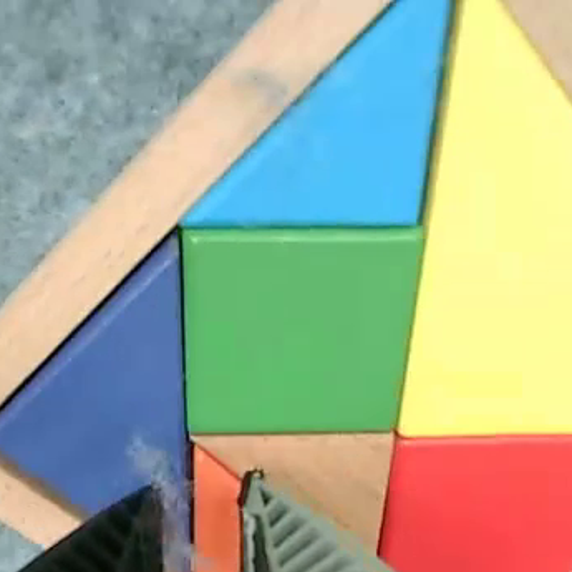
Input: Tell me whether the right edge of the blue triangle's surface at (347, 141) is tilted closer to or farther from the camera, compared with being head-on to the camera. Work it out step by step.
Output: Normal (right, down, forward): (0.10, 0.36, -0.93)
Result: Farther from the camera
